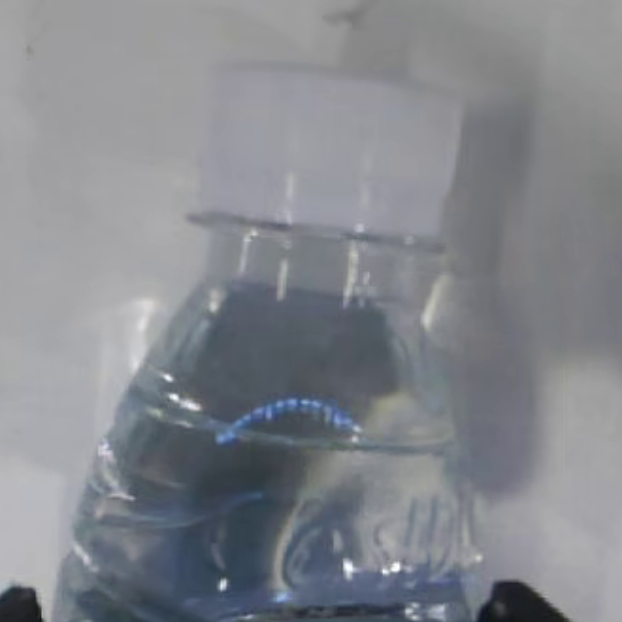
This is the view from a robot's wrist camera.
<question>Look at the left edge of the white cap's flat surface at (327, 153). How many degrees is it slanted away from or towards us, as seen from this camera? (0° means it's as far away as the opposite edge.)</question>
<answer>4° away</answer>
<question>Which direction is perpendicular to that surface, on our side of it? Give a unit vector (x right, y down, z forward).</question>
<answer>[-0.09, 0.14, -0.99]</answer>
